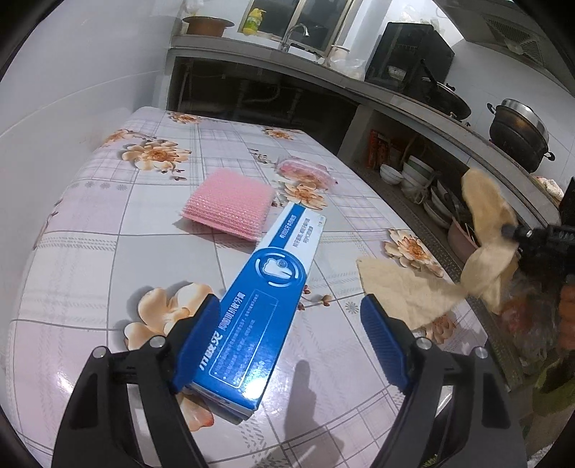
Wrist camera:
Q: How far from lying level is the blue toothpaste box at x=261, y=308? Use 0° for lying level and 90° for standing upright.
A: 0°.
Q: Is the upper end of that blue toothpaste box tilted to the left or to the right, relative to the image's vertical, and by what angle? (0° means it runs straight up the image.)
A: Right by 23°.
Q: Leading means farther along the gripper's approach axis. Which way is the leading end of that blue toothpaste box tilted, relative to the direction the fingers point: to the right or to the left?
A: Right.
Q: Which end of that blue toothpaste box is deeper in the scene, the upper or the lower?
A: Upper.
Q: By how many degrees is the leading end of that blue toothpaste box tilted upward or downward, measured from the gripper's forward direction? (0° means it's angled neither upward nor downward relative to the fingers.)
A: Up by 21°.
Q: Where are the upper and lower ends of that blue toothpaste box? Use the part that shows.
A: x=304, y=206 and x=218, y=408
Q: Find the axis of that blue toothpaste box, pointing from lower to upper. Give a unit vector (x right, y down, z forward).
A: (0.25, -0.54, 0.80)
